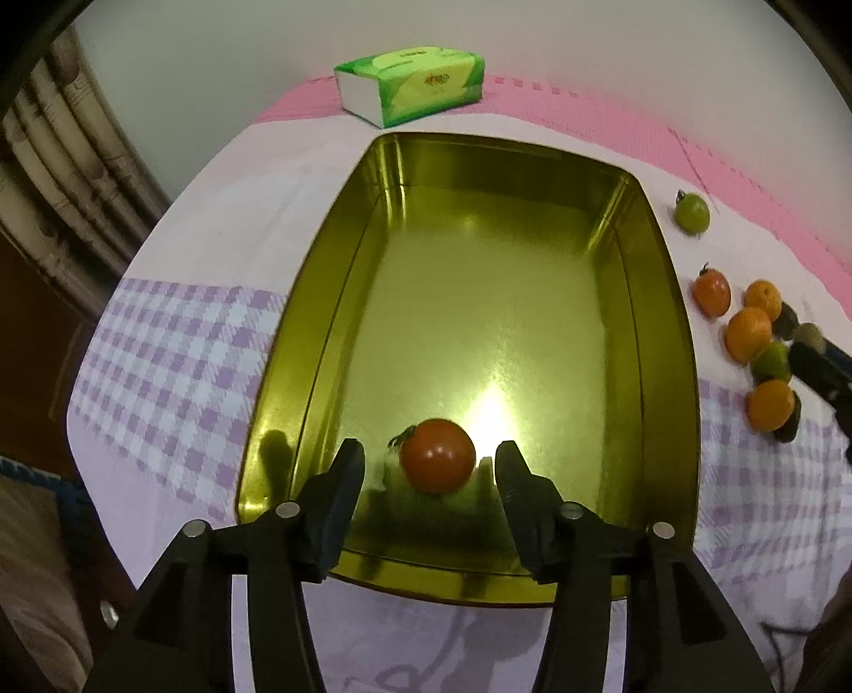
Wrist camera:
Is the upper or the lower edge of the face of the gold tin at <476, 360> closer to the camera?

Lower.

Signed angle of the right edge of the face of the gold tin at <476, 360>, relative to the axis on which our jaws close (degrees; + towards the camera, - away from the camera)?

2

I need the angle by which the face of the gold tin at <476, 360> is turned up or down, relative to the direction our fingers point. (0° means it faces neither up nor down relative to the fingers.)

Up by 37 degrees.

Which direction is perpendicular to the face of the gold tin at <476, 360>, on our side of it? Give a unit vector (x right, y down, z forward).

x=-0.03, y=-0.41, z=-0.91

